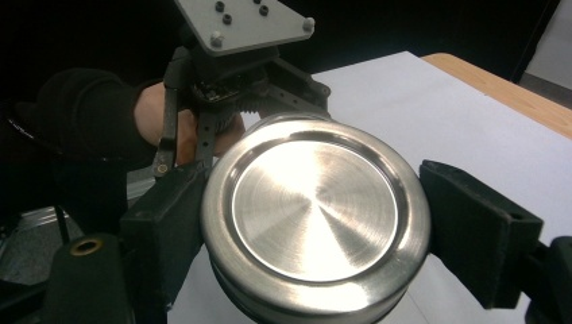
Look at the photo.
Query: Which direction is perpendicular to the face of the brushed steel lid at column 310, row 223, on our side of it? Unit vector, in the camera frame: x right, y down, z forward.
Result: x=0.01, y=-0.59, z=-0.81
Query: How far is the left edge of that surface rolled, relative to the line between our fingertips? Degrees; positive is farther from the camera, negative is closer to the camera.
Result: 0
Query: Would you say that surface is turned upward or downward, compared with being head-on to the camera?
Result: up
